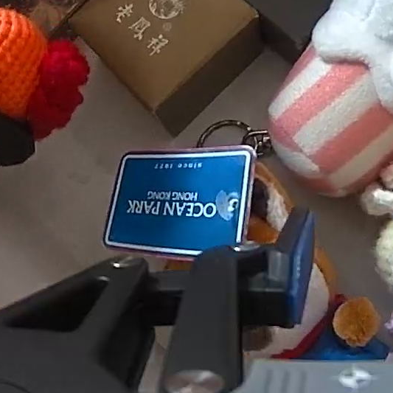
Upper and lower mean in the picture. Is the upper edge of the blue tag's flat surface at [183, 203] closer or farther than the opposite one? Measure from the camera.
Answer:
farther
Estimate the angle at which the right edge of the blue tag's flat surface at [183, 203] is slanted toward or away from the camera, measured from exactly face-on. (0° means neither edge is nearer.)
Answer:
toward the camera by 37 degrees
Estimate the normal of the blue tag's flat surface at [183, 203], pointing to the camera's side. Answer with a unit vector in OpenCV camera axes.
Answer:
x=-0.55, y=-0.31, z=-0.77
